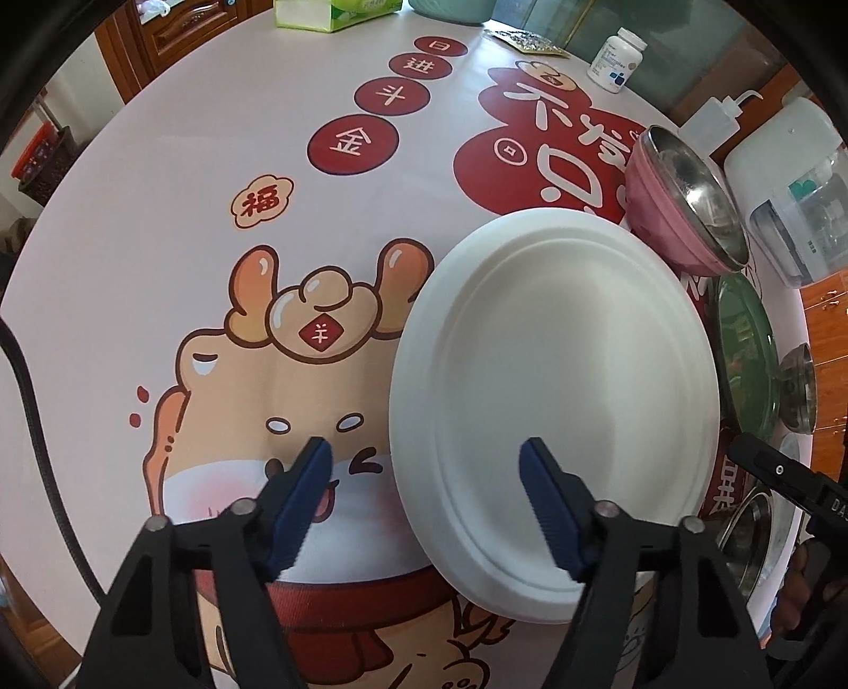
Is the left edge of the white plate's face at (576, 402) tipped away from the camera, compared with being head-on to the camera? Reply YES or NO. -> NO
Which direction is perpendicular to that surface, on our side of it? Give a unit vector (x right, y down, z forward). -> [0.18, -0.24, -0.95]
